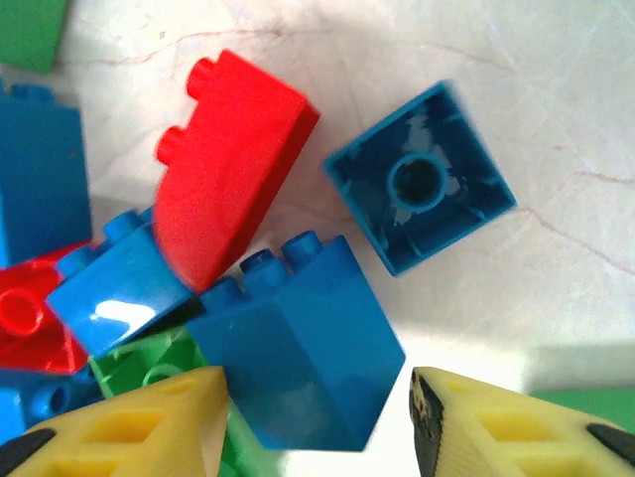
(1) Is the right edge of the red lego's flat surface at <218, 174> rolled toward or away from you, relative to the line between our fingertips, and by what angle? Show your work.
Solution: Normal (right, down, forward): [-0.08, 0.19, -0.98]
Line between the fingertips: [1.00, -0.01, 0.00]
Result: toward me by 5 deg
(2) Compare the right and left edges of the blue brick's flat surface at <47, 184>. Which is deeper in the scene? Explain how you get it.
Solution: Normal (right, down, forward): [1.00, 0.03, -0.09]
Result: the right edge
